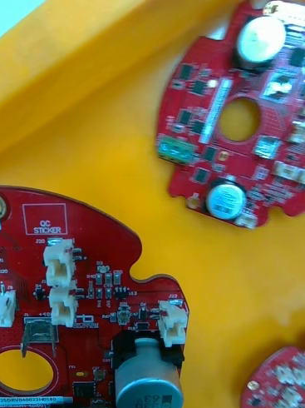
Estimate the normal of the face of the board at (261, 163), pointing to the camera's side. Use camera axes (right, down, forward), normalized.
[-0.12, 0.17, -0.98]
